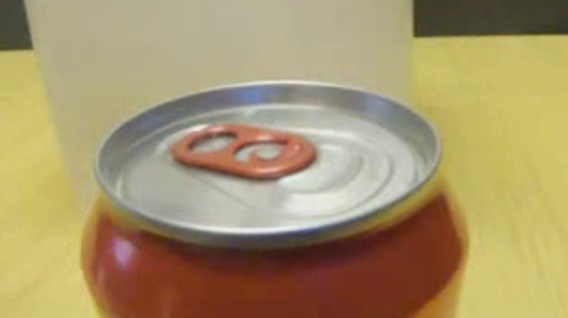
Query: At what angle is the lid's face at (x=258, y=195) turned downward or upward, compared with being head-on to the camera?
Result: Upward by 53 deg.
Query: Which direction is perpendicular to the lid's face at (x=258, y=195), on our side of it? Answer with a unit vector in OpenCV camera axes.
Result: (-0.05, -0.84, -0.54)
